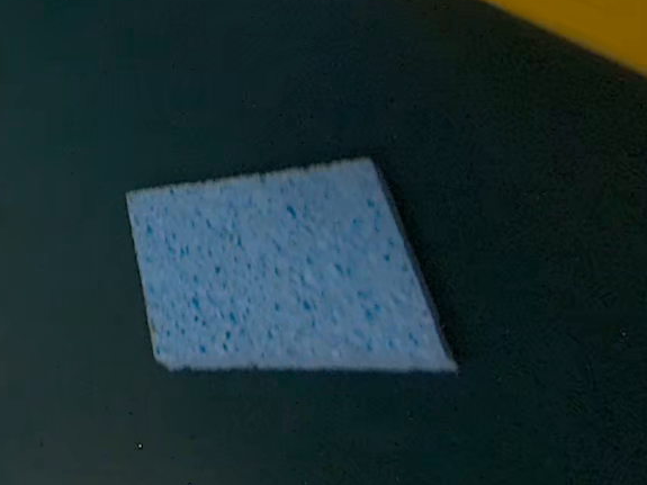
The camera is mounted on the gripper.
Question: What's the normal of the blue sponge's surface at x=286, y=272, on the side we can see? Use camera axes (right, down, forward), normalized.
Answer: x=-0.31, y=-0.26, z=-0.92

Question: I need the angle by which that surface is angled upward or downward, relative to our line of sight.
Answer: 15 degrees up

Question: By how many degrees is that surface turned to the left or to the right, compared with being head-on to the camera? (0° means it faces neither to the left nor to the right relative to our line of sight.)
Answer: 20 degrees left

